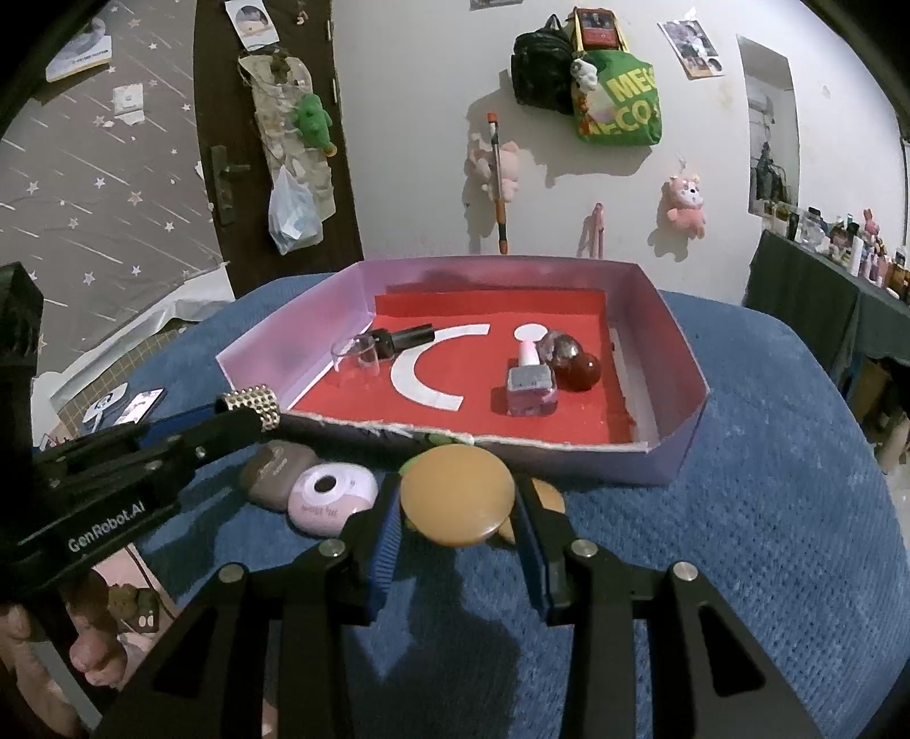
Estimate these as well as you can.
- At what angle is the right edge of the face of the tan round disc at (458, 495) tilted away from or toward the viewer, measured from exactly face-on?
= Toward by 6 deg
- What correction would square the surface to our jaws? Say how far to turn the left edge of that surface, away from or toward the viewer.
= Turn it toward the viewer by 6 deg
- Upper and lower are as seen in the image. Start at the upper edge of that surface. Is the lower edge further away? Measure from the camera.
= No
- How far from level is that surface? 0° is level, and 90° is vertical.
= 11 deg
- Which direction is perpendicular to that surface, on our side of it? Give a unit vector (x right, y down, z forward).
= (-0.10, -0.72, -0.69)
